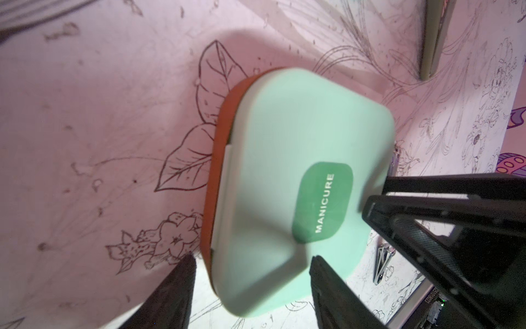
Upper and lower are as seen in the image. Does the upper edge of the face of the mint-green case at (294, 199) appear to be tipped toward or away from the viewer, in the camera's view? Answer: toward the viewer
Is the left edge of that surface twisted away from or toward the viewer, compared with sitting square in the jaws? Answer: toward the viewer
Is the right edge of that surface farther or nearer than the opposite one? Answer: farther
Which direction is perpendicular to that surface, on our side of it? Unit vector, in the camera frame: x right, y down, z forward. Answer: (0.49, 0.24, -0.84)
